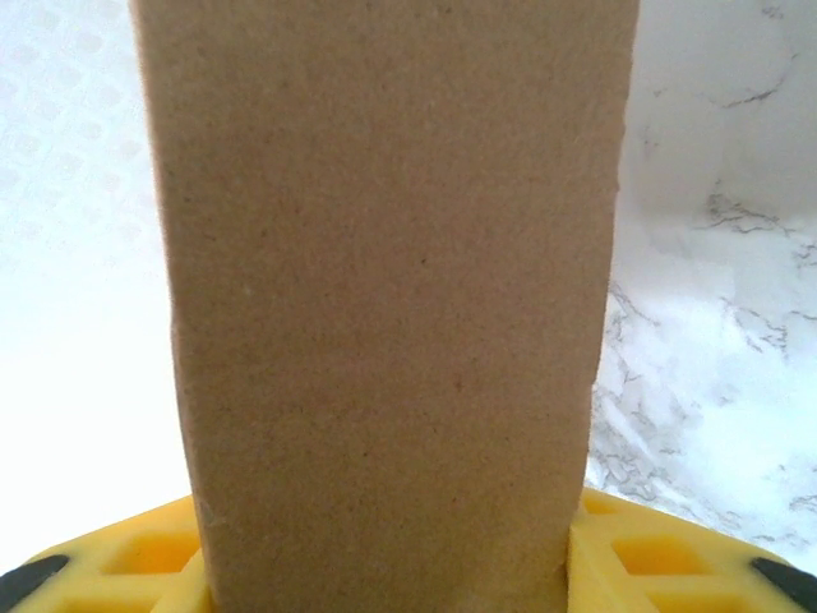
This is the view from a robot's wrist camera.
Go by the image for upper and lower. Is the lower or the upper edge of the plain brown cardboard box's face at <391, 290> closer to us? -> The upper edge
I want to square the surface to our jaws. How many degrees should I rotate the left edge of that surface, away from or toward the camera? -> Turn it away from the camera by 10°
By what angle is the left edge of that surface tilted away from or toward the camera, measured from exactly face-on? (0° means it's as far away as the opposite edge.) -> Toward the camera by 8°
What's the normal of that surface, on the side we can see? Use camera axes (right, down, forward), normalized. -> (0.17, 0.23, -0.96)
